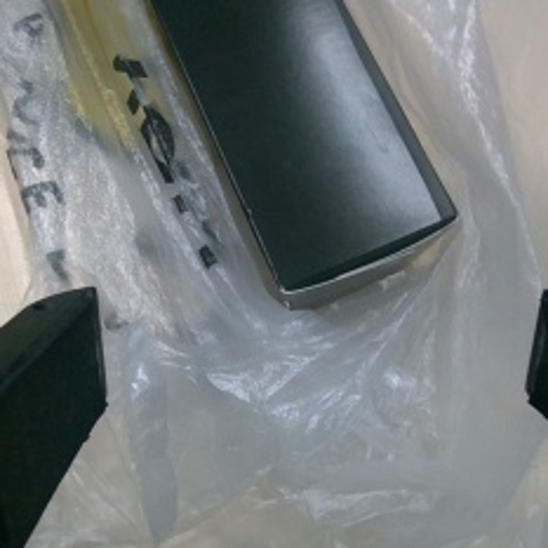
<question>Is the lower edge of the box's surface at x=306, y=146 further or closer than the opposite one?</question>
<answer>Closer.</answer>
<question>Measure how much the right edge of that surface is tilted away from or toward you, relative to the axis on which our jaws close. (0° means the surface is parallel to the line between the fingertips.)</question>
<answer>3 deg toward me.</answer>
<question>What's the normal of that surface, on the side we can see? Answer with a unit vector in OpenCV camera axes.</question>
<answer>[-0.04, -0.21, -0.98]</answer>
